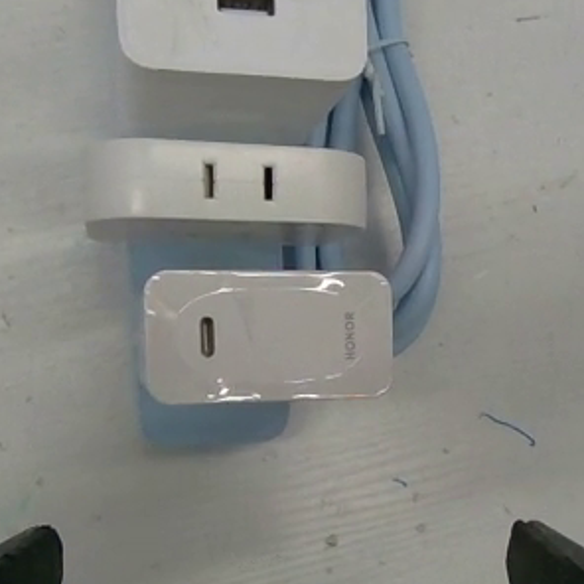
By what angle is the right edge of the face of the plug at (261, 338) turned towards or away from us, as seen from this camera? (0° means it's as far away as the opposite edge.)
Away by 11°
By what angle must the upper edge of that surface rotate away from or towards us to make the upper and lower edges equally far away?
Turn it towards us by 2°
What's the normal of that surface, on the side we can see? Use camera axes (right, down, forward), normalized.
(0.22, -0.09, -0.97)
